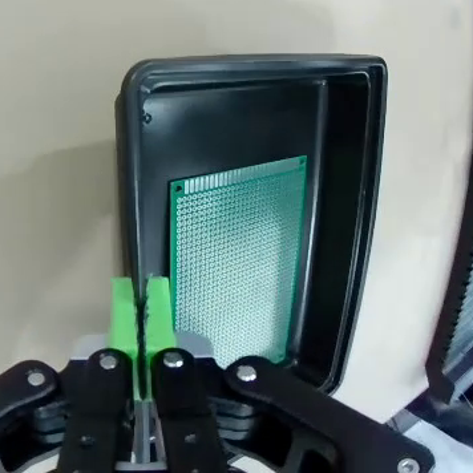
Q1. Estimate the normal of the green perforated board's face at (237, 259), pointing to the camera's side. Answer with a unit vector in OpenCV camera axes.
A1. (0.59, 0.33, -0.74)

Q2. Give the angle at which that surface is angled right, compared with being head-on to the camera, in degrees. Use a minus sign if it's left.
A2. 39

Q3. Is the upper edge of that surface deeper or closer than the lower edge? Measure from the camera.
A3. Closer

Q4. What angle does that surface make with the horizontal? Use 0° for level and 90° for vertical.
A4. 2°

